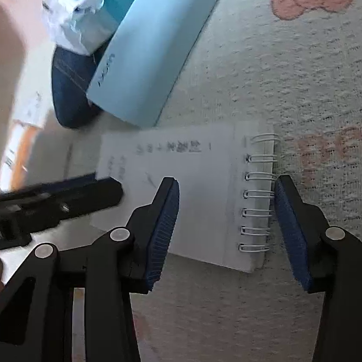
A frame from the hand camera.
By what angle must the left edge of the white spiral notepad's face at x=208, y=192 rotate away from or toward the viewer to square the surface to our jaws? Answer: Turn it 30° toward the viewer.
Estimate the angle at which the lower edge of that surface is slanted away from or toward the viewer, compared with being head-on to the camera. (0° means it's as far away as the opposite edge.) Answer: 5° toward the viewer.
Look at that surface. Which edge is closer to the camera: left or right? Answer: The right edge.
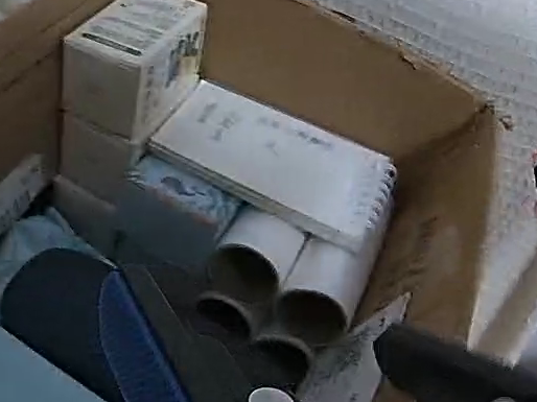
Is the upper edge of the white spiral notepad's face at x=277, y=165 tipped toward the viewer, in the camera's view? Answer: No.
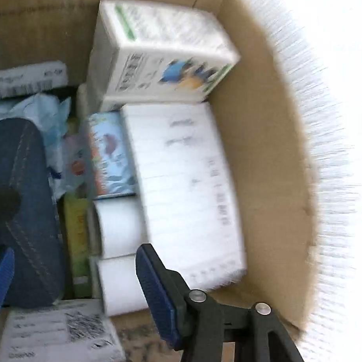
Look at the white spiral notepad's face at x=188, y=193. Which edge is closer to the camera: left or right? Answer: The left edge.
